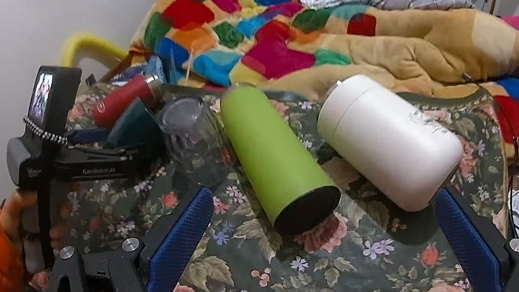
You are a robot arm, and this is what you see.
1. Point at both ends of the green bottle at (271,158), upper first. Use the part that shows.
(231,86) and (314,227)
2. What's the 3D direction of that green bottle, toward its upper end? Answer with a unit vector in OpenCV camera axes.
(-0.37, -0.66, 0.66)
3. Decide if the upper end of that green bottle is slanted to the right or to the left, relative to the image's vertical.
left
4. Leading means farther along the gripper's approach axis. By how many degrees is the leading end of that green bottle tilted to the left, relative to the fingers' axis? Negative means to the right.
34
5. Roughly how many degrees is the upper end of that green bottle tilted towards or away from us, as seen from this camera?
away by 42°
